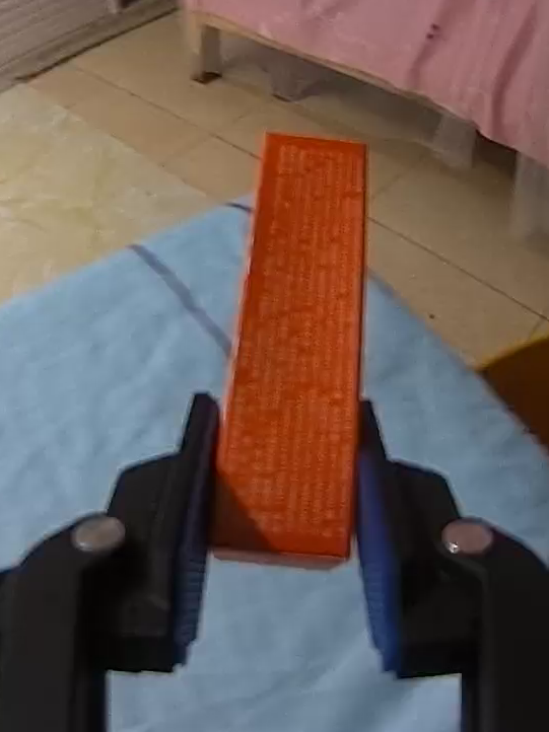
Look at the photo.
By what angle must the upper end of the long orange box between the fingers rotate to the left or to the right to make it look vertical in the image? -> turn it left by 5°
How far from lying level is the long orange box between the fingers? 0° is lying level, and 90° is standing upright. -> 12°
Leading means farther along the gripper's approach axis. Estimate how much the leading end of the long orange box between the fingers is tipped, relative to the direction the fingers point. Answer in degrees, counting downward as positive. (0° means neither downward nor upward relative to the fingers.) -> -43
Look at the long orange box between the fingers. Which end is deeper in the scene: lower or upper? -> upper
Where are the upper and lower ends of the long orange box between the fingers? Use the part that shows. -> (318, 136) and (280, 563)
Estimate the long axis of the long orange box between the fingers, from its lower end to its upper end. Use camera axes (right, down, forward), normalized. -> (0.10, -0.92, 0.39)
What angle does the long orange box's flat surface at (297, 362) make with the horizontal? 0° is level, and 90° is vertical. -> 13°
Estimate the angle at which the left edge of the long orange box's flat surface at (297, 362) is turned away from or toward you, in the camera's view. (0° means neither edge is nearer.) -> toward by 3°
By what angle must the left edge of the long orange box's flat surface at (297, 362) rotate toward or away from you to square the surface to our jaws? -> turn it away from me by 1°
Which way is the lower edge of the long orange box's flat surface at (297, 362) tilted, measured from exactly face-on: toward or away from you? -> toward
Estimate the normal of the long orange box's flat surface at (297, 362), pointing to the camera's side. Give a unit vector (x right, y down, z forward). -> (0.02, -0.39, -0.92)
